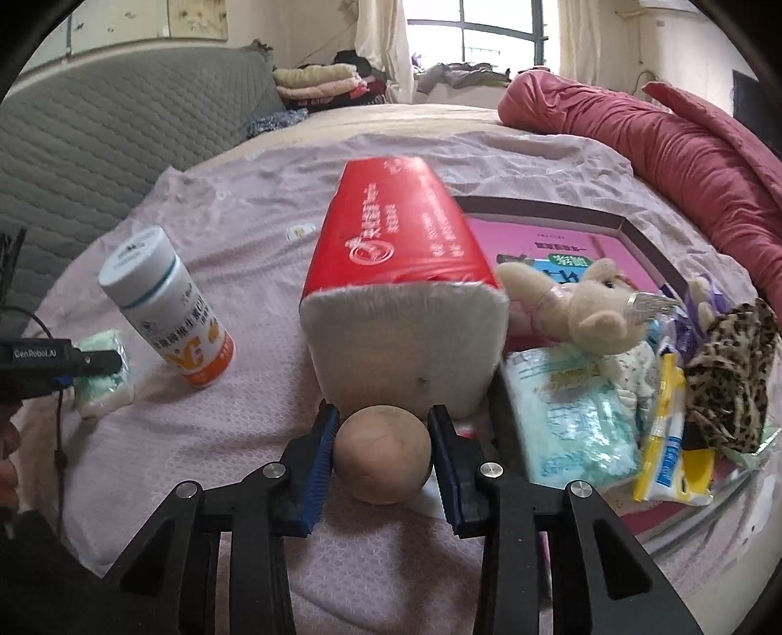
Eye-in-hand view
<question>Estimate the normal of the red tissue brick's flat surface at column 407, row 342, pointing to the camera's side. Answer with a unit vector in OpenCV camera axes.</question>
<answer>[0.05, 0.64, -0.77]</answer>
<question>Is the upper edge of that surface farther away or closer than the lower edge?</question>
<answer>closer</answer>
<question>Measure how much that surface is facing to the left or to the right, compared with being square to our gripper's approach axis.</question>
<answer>right by 3°</answer>
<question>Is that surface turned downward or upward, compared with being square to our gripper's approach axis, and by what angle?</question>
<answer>down by 28°</answer>
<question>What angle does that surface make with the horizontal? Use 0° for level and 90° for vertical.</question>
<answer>85°</answer>
